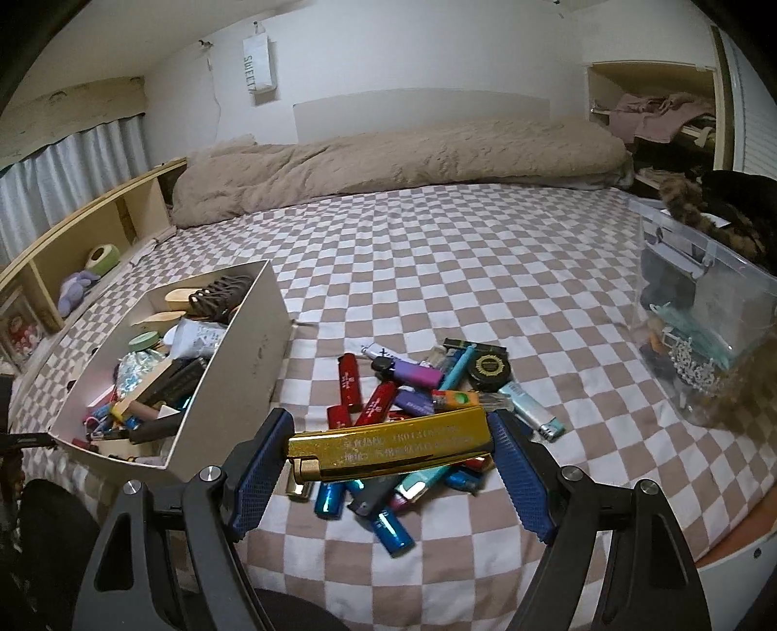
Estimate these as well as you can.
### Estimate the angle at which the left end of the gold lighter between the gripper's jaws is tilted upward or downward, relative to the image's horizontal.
Downward by 12 degrees

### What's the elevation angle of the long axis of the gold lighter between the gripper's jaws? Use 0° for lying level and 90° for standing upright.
6 degrees

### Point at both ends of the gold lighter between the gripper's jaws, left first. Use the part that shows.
column 287, row 465 and column 489, row 424

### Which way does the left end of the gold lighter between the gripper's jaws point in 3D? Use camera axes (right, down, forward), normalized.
(-0.98, 0.15, -0.16)

